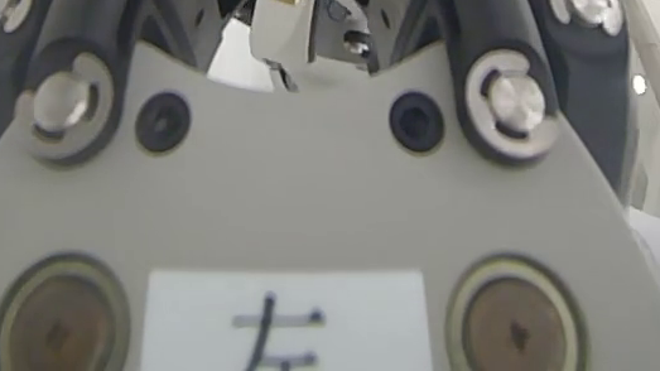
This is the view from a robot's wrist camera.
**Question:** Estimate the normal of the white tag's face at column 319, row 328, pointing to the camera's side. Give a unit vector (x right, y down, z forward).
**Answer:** x=0.05, y=-0.30, z=-0.95

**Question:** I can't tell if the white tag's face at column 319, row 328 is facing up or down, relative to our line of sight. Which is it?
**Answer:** Up.

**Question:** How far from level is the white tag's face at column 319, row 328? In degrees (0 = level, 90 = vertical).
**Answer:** 87°.

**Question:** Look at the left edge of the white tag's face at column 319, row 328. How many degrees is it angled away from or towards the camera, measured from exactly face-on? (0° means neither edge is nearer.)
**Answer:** 2° towards the camera.

